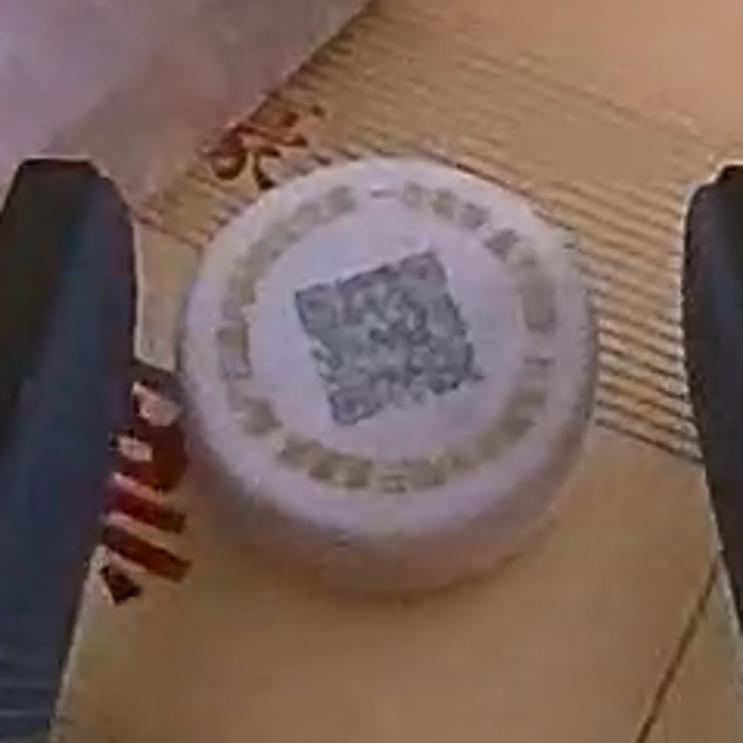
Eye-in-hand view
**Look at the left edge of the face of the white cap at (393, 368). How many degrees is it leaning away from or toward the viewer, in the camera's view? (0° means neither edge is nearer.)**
1 degree away

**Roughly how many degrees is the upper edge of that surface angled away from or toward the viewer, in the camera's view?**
19 degrees away

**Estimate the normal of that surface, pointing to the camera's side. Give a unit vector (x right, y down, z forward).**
[-0.03, -0.32, -0.95]

